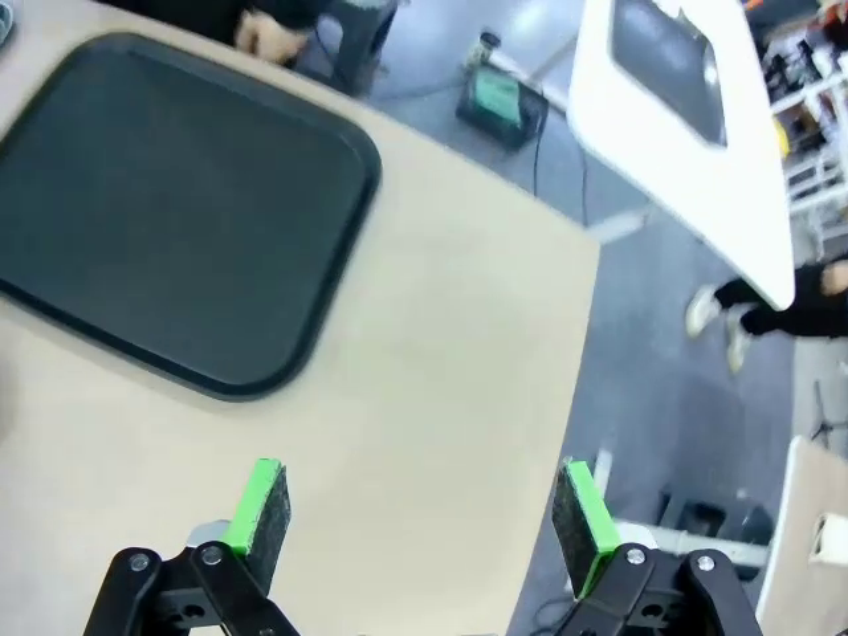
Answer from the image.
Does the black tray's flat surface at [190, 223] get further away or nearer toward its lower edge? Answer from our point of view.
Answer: nearer
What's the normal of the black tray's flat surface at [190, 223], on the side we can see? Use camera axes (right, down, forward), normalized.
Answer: (0.39, -0.19, -0.90)
